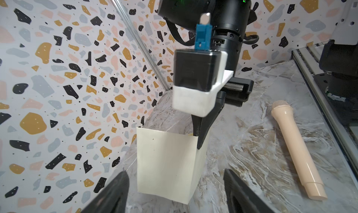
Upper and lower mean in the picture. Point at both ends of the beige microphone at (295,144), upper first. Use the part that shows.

(277,100) and (319,200)

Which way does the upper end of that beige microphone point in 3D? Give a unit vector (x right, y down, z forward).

(0.24, -0.68, 0.69)

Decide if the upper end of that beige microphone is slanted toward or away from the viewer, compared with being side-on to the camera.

away from the viewer

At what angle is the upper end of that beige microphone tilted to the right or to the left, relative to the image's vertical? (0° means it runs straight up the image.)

to the left by 23 deg

